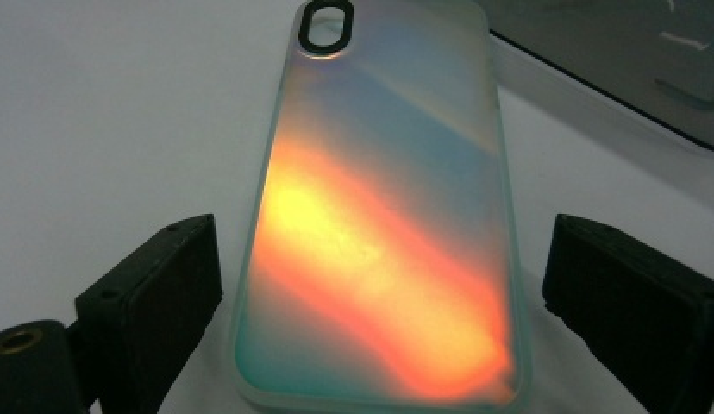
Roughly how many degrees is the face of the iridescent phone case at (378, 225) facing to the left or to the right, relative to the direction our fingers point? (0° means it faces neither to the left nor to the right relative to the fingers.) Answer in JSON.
{"direction": "none", "degrees": 0}
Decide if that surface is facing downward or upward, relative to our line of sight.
up
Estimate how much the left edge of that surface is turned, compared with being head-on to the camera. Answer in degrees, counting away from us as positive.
-5
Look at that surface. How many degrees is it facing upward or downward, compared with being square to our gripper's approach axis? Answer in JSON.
{"direction": "up", "degrees": 43}
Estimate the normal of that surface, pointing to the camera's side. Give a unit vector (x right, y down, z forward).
x=0.02, y=-0.42, z=-0.90
